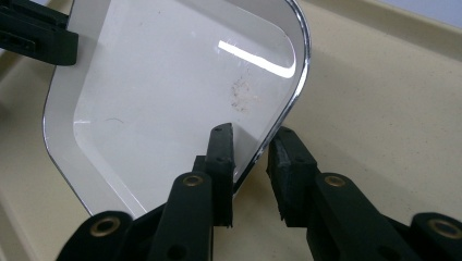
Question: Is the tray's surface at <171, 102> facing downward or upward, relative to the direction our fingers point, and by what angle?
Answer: up by 27°

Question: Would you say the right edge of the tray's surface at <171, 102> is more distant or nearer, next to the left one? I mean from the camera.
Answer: nearer

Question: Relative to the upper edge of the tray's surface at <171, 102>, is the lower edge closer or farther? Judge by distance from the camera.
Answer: closer

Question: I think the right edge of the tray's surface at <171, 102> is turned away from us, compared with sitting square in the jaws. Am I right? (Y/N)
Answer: N

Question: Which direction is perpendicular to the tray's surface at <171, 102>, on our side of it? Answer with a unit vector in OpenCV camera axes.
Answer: (-0.33, -0.15, -0.93)

